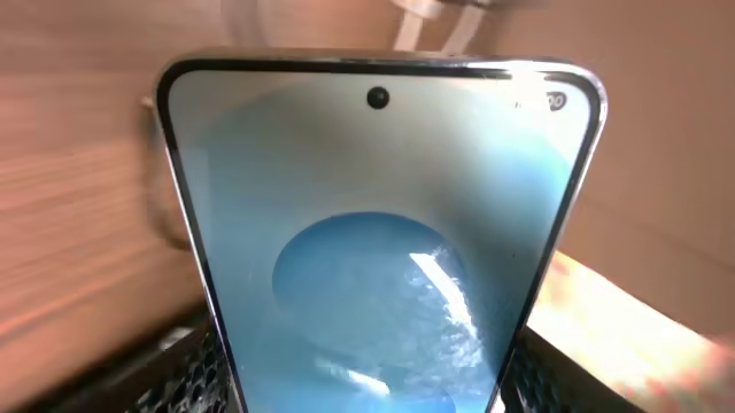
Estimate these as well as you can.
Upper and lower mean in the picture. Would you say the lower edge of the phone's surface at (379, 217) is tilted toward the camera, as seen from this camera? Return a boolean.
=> False
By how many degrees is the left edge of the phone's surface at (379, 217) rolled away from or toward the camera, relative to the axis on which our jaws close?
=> 1° away from the camera.
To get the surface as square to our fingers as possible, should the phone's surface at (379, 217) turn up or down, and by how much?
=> Turn it 3° up.
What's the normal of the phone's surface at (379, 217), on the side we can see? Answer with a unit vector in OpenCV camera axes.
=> (-0.02, 0.48, -0.88)
